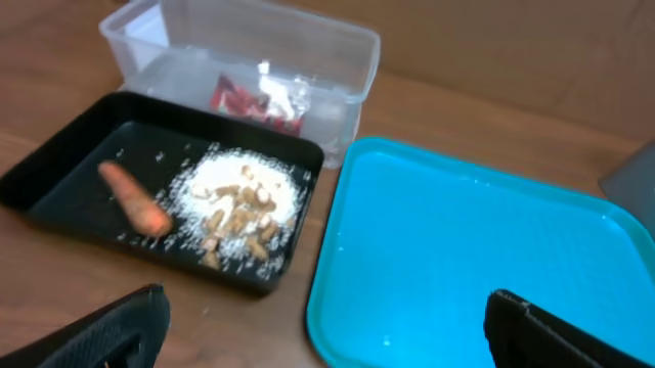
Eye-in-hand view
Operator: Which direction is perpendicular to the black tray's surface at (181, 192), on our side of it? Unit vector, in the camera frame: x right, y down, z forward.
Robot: [0.16, -0.65, -0.74]
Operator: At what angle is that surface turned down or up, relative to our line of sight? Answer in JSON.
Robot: {"direction": "up", "degrees": 39}
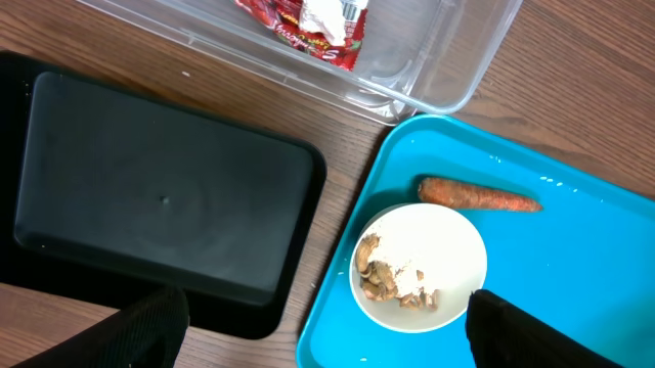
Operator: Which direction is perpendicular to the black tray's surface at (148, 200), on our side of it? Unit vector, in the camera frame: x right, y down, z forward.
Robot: [0.05, 0.20, -0.98]
